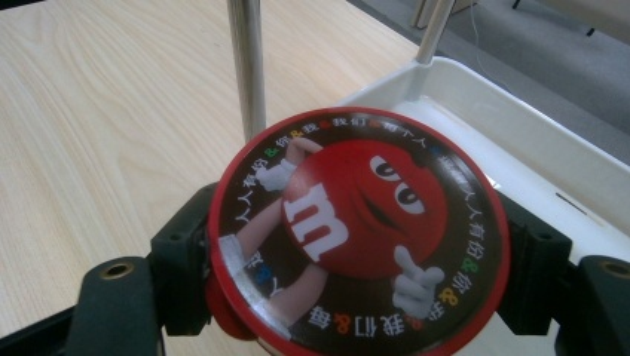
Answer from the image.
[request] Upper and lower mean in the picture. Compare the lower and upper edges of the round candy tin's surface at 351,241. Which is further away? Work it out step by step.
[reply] Normal (right, down, forward): x=0.04, y=-0.53, z=-0.85
Result: The upper edge.
